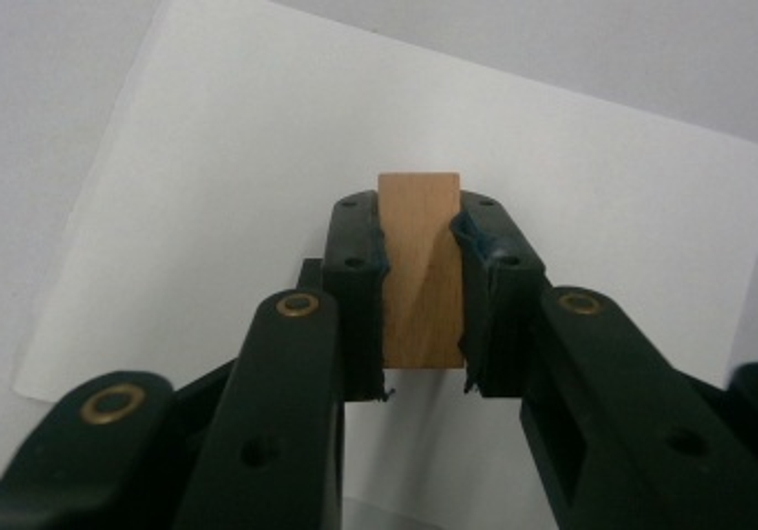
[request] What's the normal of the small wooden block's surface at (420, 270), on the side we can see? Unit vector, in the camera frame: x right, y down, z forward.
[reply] x=-0.05, y=-0.02, z=-1.00
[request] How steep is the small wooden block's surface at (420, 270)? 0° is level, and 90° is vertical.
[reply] 6 deg
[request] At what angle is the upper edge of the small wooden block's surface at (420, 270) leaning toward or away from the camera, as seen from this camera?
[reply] 0 deg
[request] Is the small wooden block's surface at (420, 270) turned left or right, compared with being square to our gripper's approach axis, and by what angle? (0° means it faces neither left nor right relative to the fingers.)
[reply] left by 2 deg
